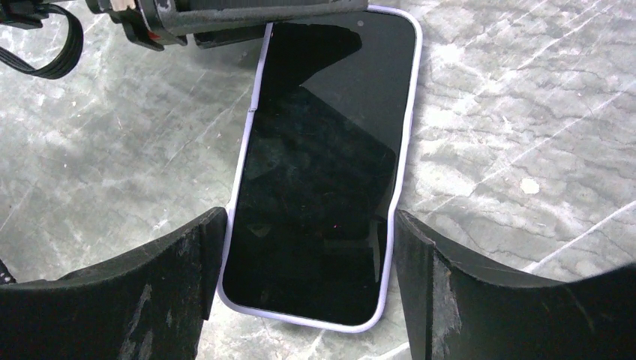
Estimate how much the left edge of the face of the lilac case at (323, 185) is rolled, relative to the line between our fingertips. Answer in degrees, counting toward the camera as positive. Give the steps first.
Normal (right, down, forward): [-0.15, -0.15, -0.98]
Line between the fingertips: [1.00, 0.00, -0.02]
Result: -7

